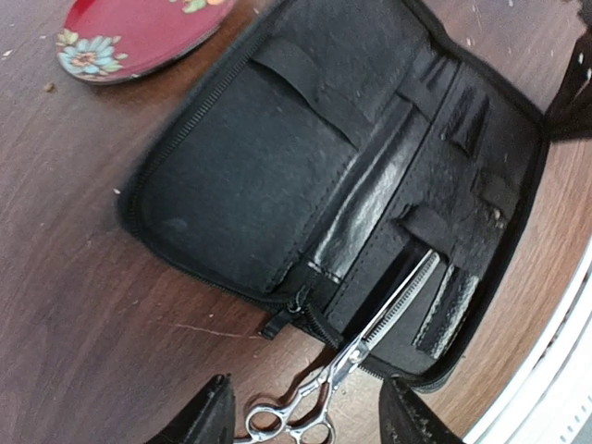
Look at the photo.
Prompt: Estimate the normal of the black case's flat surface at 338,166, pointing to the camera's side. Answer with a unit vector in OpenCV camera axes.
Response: x=0.01, y=-0.10, z=-0.99

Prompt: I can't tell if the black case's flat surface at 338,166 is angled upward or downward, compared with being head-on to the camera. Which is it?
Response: up

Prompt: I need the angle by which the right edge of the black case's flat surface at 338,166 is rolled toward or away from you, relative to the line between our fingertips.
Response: away by 3 deg

